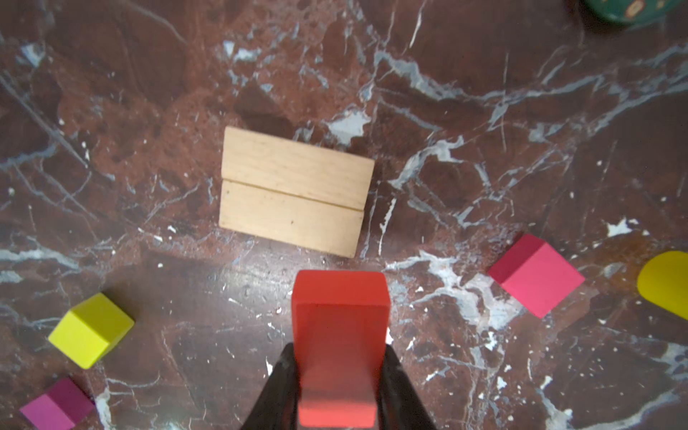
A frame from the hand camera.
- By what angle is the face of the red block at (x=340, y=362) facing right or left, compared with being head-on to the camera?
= 1 degree left.
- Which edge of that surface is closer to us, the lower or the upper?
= Upper.
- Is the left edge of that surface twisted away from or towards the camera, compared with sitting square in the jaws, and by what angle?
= 2 degrees away.
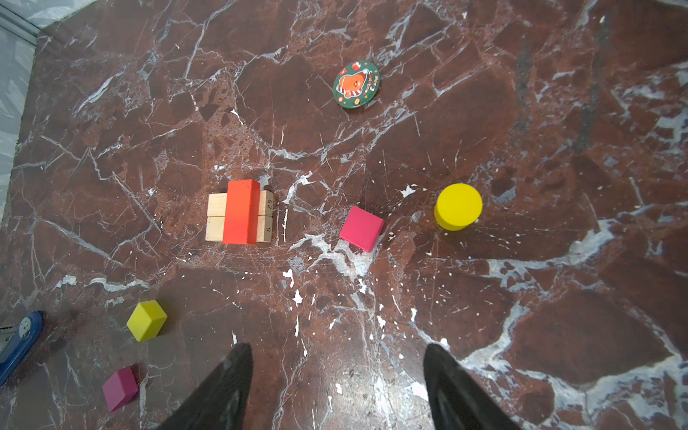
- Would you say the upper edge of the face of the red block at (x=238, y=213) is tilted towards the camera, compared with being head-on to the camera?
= No.
